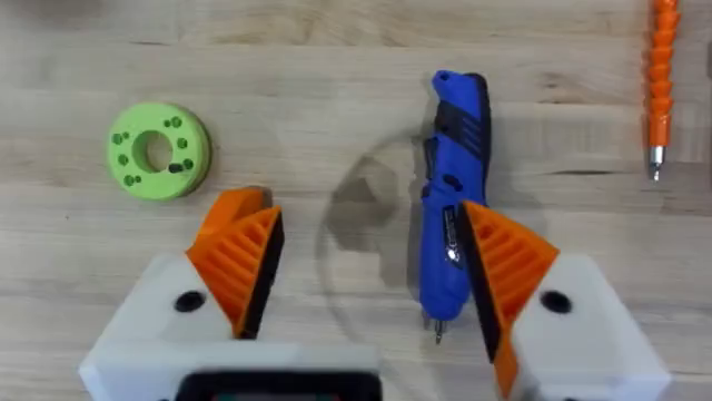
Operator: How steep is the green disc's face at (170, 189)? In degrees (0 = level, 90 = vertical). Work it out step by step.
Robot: Normal (right, down, forward): [-0.09, 0.07, -0.99]
Up: [-0.09, 0.08, -0.99]
Result: 0 deg.
